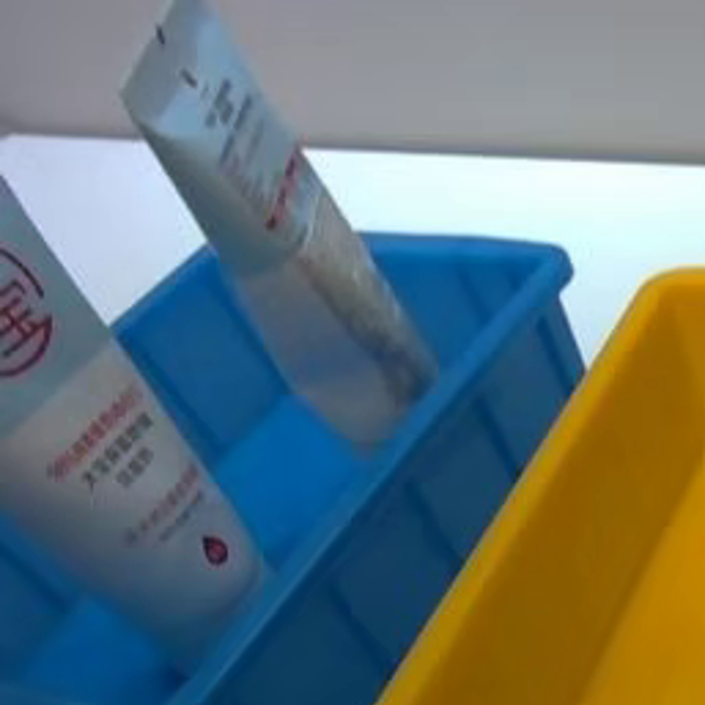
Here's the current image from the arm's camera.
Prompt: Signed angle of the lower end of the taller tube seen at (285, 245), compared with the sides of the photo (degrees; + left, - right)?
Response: -32

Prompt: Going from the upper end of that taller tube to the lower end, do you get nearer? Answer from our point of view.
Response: nope

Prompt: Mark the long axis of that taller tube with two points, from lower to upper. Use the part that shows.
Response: (402, 434) and (138, 12)

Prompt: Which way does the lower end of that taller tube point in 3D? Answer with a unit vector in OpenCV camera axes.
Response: [0.39, 0.72, 0.58]

